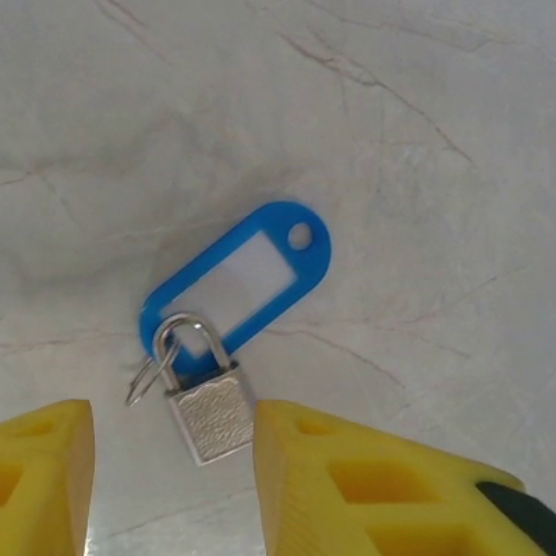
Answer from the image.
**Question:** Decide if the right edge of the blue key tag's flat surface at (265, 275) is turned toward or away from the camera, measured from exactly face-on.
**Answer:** Away from the camera.

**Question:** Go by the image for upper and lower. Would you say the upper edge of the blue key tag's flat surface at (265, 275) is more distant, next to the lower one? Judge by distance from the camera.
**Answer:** No.

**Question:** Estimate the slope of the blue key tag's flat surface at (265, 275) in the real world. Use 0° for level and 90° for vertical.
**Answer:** 1 degree.

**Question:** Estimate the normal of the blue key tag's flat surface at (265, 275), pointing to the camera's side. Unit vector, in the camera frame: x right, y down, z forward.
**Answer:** (0.27, 0.18, -0.95)

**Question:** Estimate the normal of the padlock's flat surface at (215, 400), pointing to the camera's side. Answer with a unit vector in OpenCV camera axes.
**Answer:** (0.26, 0.19, -0.95)

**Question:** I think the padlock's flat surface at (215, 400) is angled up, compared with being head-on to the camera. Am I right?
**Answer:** No.

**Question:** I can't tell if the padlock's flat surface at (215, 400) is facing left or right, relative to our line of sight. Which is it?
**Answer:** Right.

